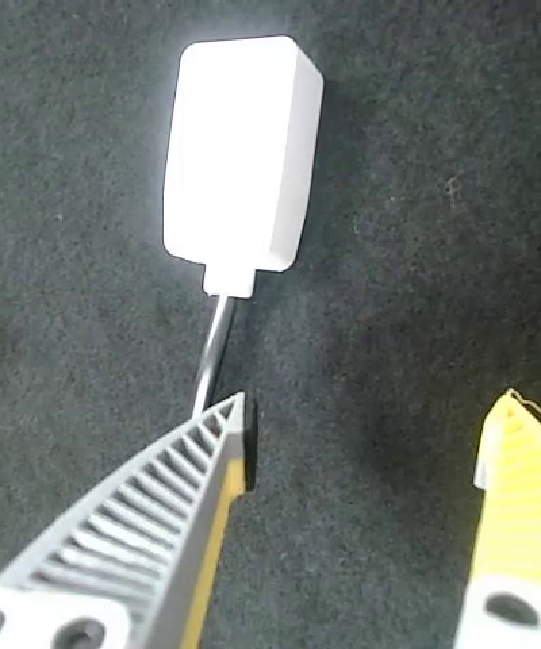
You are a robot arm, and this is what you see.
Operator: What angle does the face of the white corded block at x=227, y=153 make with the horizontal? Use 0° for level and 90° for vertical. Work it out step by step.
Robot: Normal (right, down, forward): [-0.42, -0.02, -0.91]
Up: [-0.39, -0.05, -0.92]
Result: 3°
